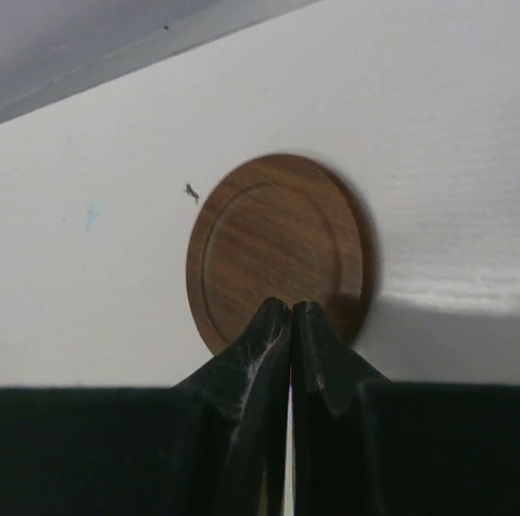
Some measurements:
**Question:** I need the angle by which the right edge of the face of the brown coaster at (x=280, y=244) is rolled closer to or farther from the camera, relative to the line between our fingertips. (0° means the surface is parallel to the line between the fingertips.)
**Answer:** 36 deg closer to the camera

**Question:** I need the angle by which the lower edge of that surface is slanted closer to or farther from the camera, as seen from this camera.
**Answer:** 5 deg closer to the camera

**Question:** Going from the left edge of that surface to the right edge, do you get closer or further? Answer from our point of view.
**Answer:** closer

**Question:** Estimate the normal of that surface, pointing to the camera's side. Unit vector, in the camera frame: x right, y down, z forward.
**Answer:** x=-0.64, y=-0.05, z=-0.76

